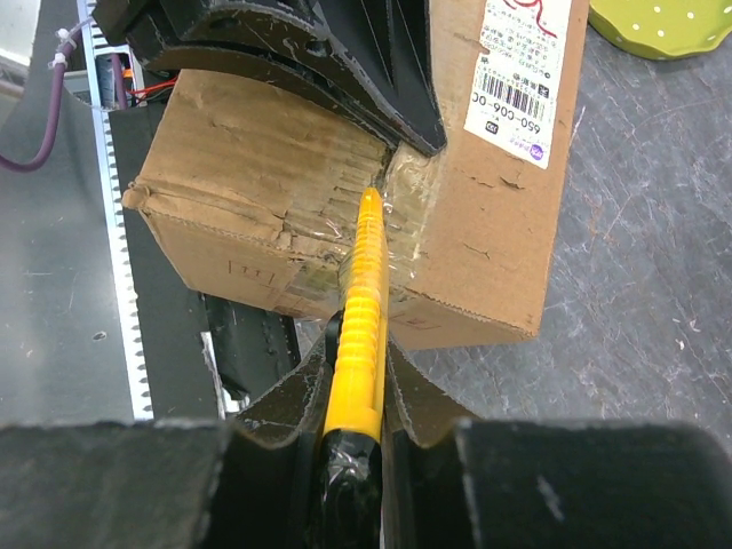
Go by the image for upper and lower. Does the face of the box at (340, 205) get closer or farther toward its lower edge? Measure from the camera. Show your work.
Normal (right, down, forward): (0.26, -0.19, -0.95)
Result: Closer
